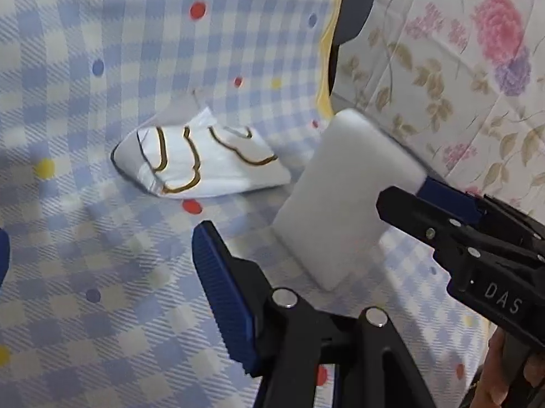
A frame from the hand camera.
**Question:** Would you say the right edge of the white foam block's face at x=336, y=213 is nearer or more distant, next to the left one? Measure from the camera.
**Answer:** nearer

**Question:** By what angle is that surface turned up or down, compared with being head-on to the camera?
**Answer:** 21° down

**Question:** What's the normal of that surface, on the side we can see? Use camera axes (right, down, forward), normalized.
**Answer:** (-0.58, 0.29, -0.76)

